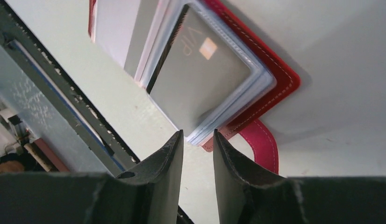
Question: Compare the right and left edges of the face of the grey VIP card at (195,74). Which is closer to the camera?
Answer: Right.

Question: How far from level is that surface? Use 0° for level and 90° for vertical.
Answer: 4°.

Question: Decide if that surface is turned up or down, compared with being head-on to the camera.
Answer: Down.

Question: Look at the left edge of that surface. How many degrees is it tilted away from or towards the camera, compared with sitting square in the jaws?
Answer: Away by 36°.

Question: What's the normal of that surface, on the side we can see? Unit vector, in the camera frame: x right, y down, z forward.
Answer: [-0.61, 0.45, -0.65]

